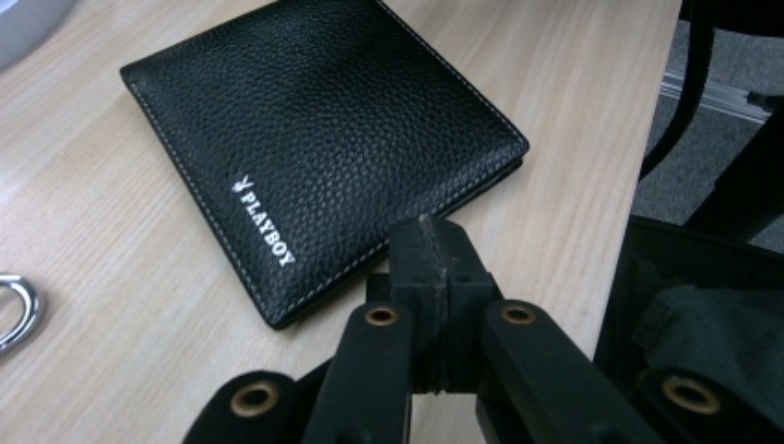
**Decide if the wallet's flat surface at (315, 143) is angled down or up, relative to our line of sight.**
Up.

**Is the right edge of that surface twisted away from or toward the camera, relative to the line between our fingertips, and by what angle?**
0°.

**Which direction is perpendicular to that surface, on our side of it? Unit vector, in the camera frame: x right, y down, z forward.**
(0.01, -0.42, -0.91)

